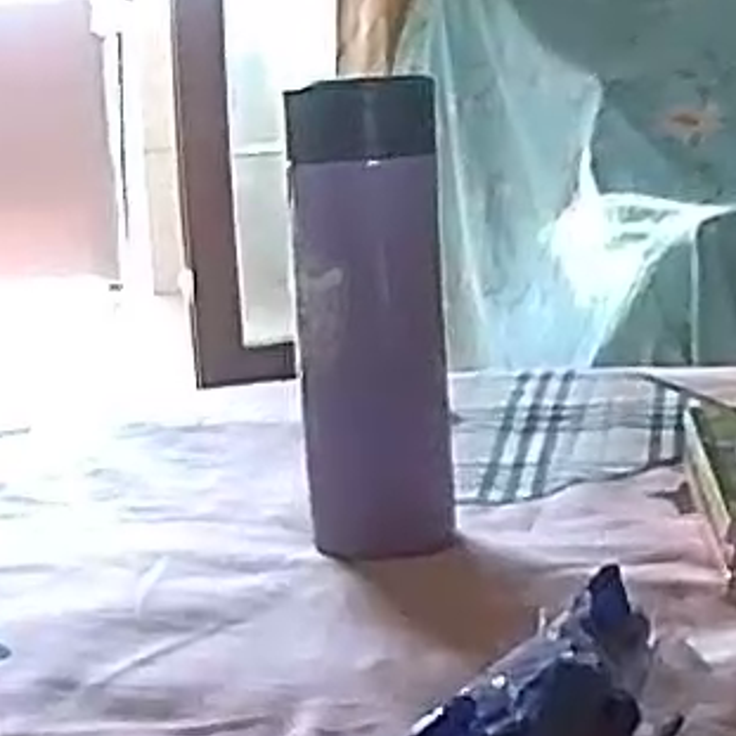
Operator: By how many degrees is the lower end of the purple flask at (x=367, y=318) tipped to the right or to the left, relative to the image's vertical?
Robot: 4° to the right.
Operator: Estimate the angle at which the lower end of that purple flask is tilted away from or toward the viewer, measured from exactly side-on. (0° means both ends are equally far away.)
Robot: 7° away from the viewer.
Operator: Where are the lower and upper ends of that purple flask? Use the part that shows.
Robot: (x=388, y=561) and (x=352, y=76)
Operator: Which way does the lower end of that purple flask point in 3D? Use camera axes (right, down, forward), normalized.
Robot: [0.08, 0.98, 0.16]
